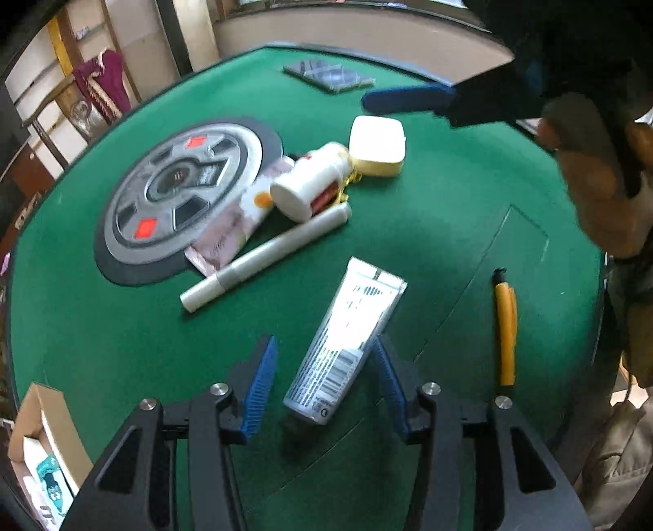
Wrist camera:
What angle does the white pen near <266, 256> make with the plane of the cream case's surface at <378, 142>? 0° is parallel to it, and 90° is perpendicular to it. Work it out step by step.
Ends: right <351, 209>; left <183, 306>
Axis, left to right (right, down, forward): (0.85, -0.49, 0.19)
Other normal: (-0.06, -0.39, -0.92)
Result: 2 deg

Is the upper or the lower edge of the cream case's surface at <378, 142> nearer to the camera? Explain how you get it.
Normal (right, down, forward): (-0.06, -0.39, -0.92)
Result: the lower edge

